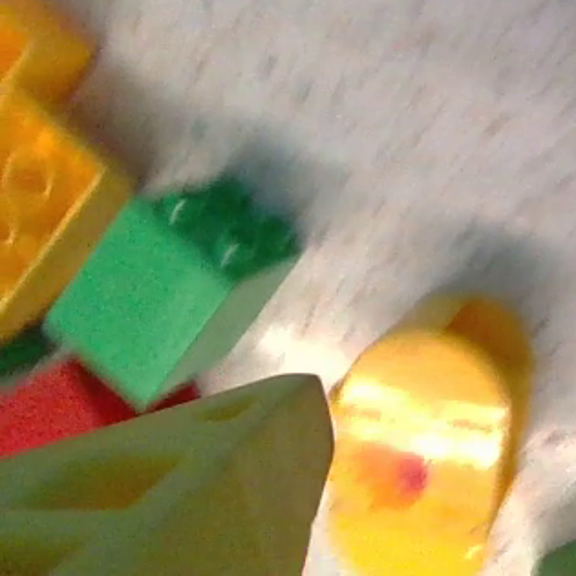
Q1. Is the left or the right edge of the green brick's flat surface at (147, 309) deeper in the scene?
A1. left

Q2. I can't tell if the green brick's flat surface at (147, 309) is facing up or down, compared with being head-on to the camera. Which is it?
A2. down

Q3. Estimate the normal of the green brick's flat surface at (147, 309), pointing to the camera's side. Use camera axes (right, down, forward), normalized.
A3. (-0.48, 0.25, -0.84)

